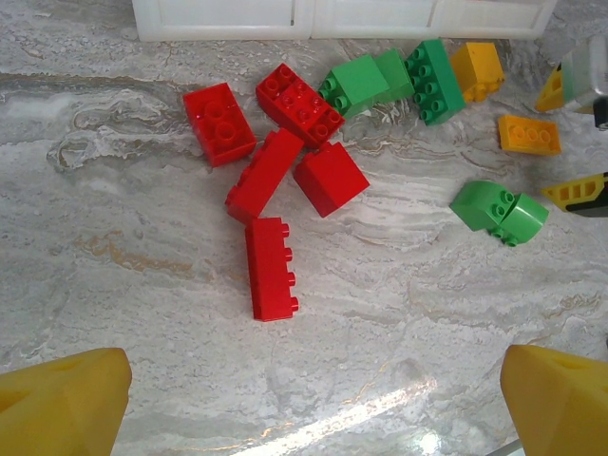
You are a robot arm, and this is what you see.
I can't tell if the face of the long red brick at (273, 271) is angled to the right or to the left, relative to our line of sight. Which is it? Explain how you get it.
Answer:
Normal (right, down, forward): (0.25, -0.18, -0.95)
Result: Right
